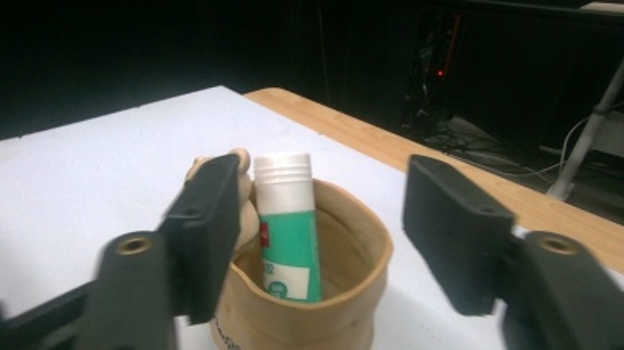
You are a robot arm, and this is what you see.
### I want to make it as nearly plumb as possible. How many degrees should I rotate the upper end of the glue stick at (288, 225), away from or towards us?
turn it 39 deg towards us

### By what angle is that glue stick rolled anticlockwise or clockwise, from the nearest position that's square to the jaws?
4 deg anticlockwise

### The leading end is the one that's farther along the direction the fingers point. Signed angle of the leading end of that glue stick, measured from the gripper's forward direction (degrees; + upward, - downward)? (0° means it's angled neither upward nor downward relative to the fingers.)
64

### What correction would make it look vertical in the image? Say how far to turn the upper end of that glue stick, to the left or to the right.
turn it 4 deg right

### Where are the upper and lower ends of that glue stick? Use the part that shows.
(284, 153) and (293, 303)

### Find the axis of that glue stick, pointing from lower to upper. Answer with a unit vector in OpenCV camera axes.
(-0.07, -0.99, 0.08)

